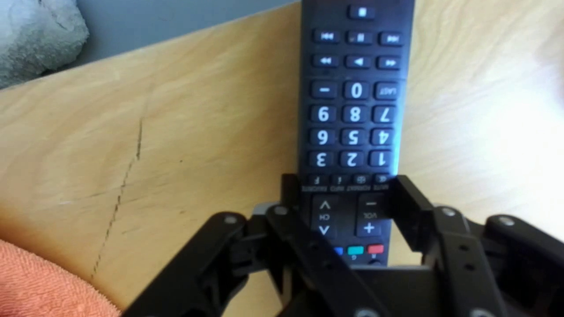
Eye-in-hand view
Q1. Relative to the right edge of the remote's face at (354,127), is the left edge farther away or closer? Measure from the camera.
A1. Closer

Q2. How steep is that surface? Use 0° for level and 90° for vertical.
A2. 5°

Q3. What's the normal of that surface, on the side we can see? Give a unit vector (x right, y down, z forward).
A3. [0.09, 0.19, -0.98]

